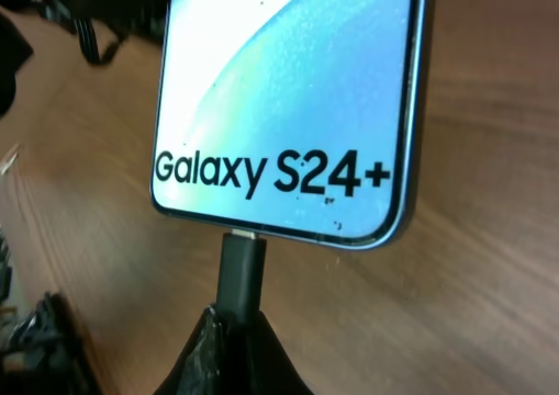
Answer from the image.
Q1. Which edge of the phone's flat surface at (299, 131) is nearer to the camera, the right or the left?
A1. Right

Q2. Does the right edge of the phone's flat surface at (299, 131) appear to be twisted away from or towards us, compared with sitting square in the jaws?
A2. Towards

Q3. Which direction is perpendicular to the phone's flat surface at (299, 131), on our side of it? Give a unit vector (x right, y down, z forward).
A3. [-0.47, -0.05, -0.88]

